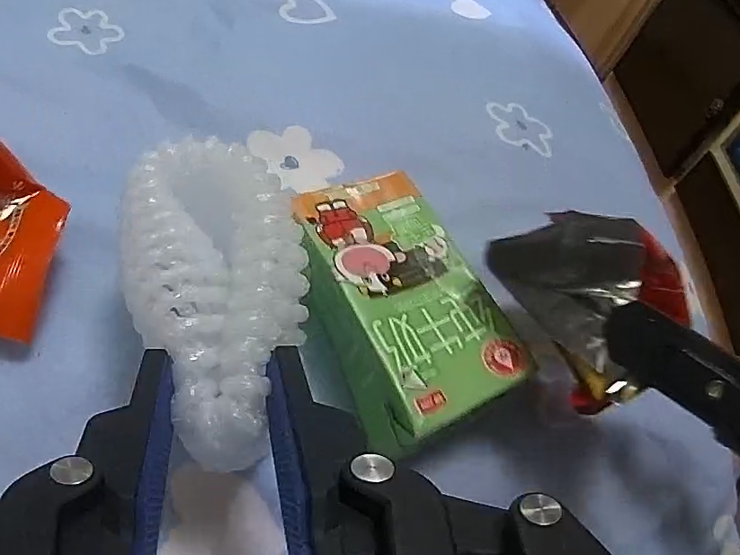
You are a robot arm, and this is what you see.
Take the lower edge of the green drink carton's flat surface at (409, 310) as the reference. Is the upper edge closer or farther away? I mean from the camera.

Farther away.

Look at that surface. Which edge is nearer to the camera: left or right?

The left edge.

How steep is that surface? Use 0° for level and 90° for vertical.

3 degrees.

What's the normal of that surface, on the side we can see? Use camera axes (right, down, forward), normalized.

(0.29, -0.56, -0.78)

